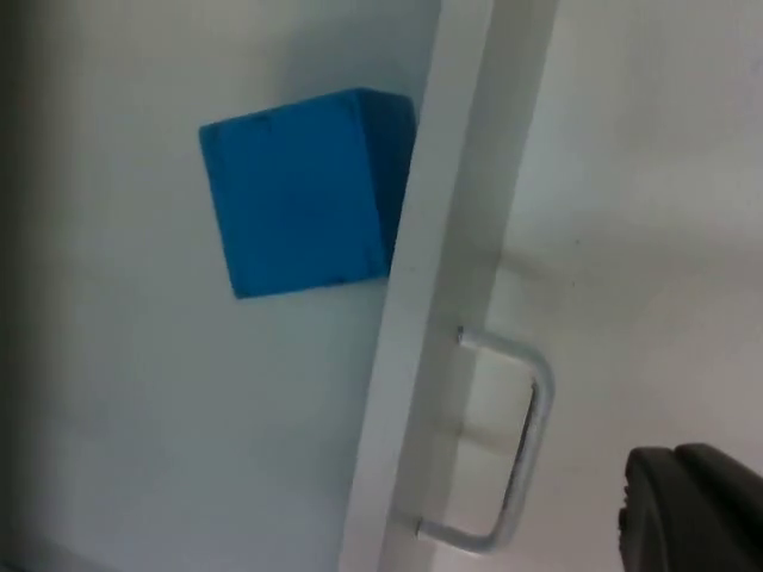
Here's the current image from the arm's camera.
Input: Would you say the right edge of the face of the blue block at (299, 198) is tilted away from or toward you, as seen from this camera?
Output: toward
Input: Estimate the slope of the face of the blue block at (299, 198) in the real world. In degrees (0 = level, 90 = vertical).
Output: 3 degrees
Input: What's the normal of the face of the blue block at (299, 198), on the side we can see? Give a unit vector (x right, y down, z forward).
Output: (-0.43, 0.11, -0.89)
